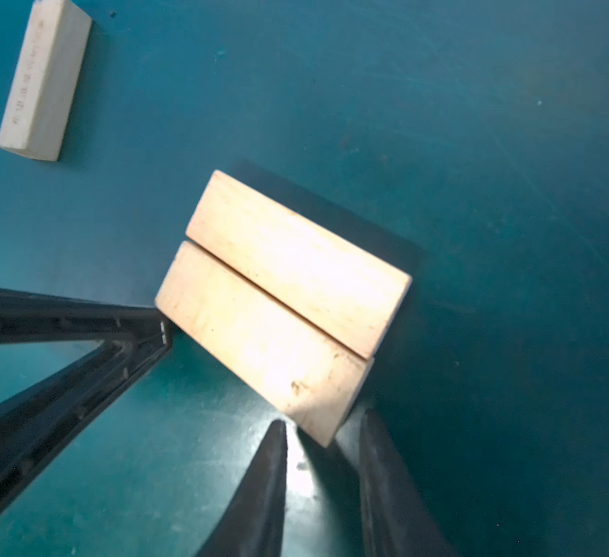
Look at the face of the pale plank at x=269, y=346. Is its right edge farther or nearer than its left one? nearer
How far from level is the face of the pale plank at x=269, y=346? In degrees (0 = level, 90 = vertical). 2 deg
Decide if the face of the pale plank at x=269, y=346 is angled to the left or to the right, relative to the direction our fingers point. left
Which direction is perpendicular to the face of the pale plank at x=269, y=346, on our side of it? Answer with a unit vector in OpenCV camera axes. x=-0.34, y=-0.12, z=-0.93
